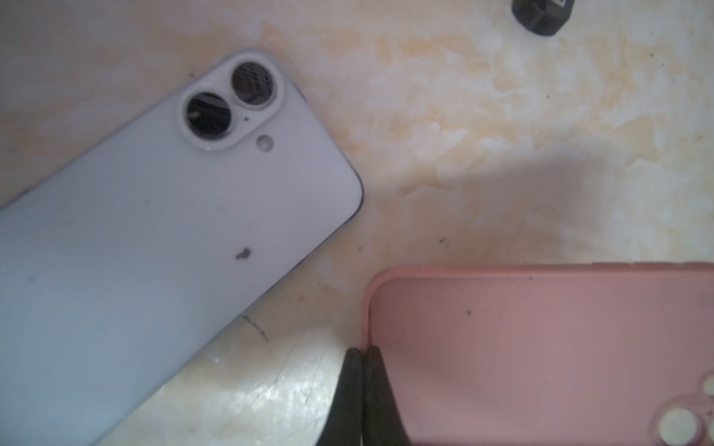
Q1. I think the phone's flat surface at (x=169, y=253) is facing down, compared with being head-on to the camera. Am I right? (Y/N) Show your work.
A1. Normal (right, down, forward): x=0.24, y=0.08, z=-0.97
Result: Y

